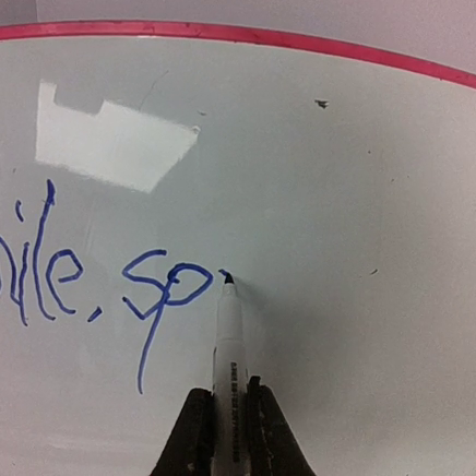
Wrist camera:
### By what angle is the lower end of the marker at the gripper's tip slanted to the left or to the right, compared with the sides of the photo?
1° right

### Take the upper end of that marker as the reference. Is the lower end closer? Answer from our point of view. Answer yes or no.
yes

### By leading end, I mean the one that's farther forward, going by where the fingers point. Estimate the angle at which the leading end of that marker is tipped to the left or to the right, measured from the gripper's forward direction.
0°

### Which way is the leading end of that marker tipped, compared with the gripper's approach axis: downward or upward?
down

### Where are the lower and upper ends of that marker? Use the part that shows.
column 231, row 475 and column 229, row 273

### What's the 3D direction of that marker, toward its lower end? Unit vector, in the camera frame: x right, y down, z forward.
x=0.03, y=0.37, z=-0.93

